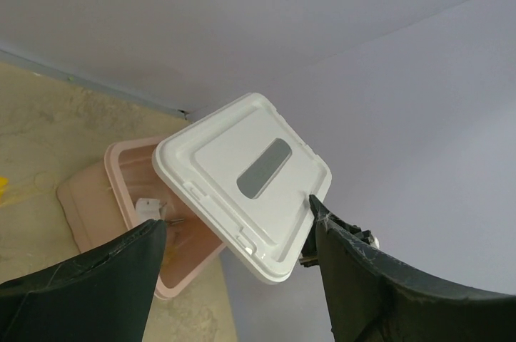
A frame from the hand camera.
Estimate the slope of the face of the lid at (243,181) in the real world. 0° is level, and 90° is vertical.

24 degrees.

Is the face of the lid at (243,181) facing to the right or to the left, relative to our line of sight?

Right.

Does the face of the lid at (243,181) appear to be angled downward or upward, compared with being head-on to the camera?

Up.

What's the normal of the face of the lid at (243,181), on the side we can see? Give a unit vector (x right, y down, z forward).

[0.64, -0.45, -0.62]

